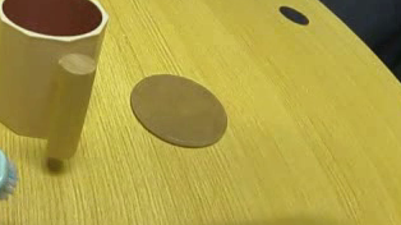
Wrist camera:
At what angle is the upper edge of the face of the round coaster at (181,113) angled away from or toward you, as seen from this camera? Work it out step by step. Normal (right, down, forward): [0.39, -0.66, -0.64]
Result: Away by 45°
